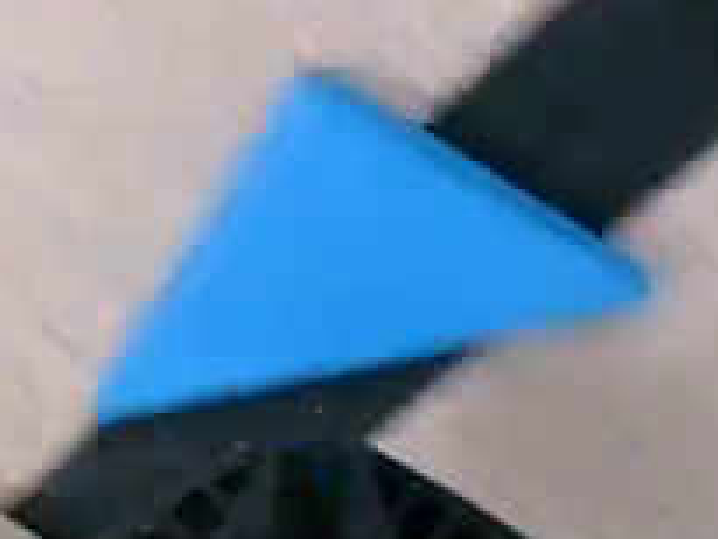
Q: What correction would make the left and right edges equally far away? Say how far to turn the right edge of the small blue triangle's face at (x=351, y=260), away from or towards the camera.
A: Turn it away from the camera by 7 degrees
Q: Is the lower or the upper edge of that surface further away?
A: Lower
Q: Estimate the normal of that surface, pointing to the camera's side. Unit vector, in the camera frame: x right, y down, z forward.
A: (-0.10, 0.41, -0.91)
